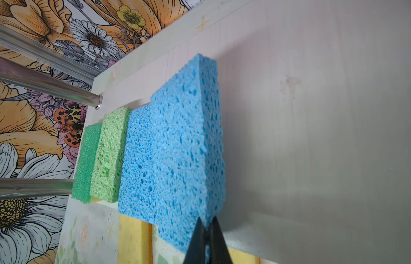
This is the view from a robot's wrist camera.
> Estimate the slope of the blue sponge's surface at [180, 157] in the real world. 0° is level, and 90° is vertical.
14°
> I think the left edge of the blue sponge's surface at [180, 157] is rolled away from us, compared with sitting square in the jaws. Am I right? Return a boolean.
True
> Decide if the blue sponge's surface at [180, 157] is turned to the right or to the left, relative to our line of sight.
To the left
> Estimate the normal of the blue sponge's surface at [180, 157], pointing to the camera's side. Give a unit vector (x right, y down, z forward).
[-0.70, -0.04, -0.71]
